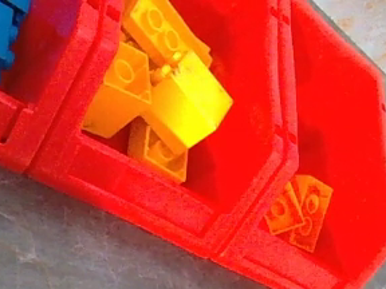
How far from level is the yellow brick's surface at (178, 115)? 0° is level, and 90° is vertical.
86°
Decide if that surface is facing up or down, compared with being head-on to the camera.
down
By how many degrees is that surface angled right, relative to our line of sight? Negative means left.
-19
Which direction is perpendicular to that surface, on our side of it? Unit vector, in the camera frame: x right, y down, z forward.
x=-0.27, y=0.47, z=-0.84
